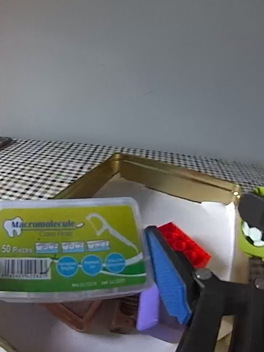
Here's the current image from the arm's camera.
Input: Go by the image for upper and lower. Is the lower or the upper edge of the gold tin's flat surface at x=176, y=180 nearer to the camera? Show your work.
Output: Normal (right, down, forward): x=-0.37, y=0.39, z=-0.85
Result: The upper edge.
